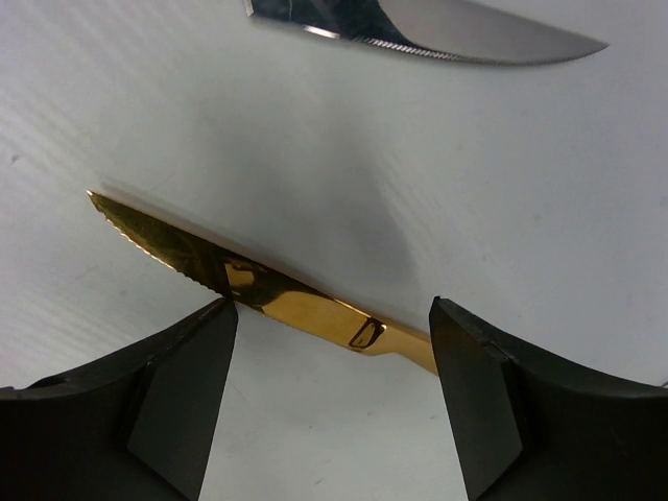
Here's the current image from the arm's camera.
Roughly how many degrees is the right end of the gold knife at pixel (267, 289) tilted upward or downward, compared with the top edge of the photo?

24° downward

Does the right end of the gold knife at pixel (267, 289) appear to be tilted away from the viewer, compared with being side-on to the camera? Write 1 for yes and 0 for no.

1

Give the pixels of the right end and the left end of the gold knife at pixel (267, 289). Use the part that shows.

(439, 365) and (80, 206)

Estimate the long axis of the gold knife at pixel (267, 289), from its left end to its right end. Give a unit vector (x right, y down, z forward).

(0.80, 0.42, 0.42)

